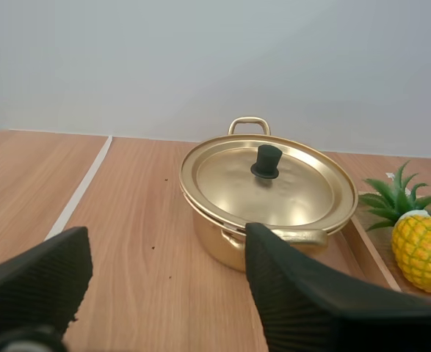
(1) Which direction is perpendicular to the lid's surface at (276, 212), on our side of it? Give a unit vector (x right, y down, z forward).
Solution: [0.07, -0.83, -0.55]
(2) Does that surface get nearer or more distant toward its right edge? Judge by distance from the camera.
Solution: more distant
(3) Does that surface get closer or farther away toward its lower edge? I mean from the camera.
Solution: closer
